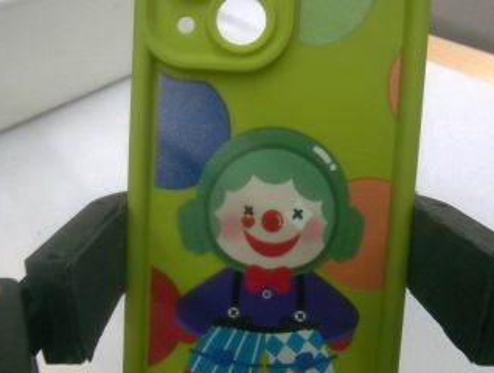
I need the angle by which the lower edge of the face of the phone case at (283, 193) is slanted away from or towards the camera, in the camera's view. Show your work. Normal (right, down, forward): x=0.03, y=0.12, z=-0.99
Result: Away by 8 degrees.
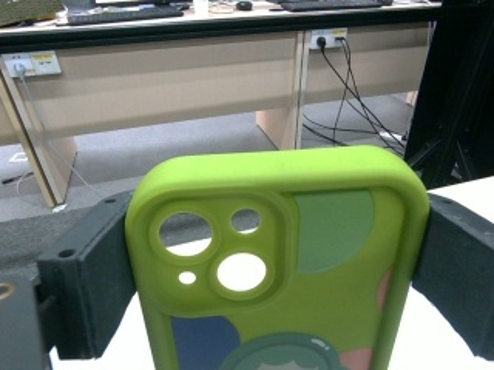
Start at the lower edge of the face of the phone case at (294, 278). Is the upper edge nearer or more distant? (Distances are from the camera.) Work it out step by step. Normal (right, down, forward): x=0.08, y=0.41, z=-0.91
Result: Nearer.
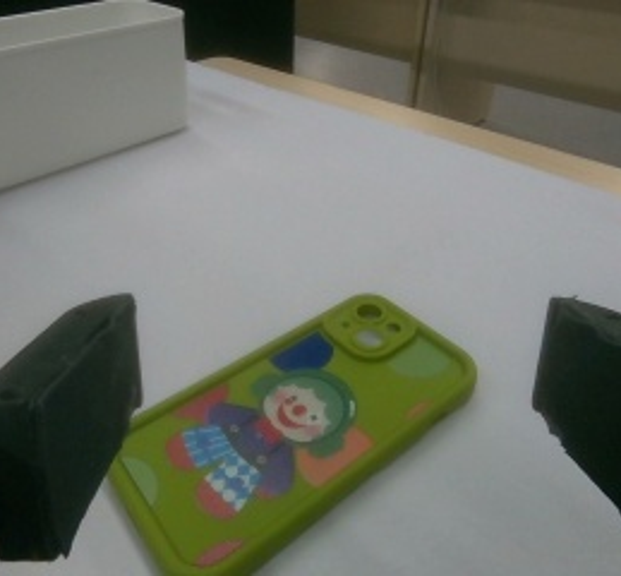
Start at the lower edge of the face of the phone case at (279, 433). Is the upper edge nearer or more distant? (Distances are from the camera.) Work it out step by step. Normal (right, down, forward): x=0.01, y=-0.77, z=-0.64
Result: More distant.
